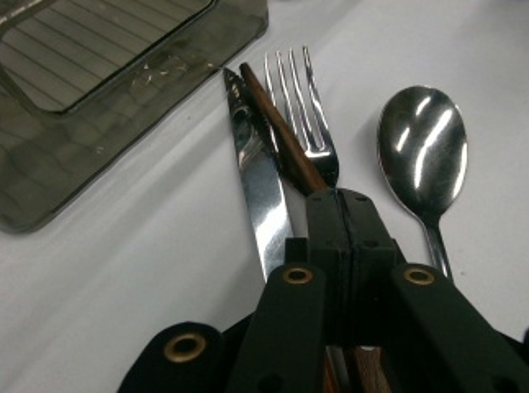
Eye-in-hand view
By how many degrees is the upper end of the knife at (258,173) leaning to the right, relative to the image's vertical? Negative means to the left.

-14

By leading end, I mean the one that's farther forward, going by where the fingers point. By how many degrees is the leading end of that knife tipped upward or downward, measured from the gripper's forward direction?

Up by 43°

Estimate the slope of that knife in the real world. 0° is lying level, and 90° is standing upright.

1°

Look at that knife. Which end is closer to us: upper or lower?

Lower

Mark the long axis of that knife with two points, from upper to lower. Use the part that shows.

(232,68) and (282,273)

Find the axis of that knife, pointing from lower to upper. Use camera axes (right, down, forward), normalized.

(-0.21, -0.85, 0.48)

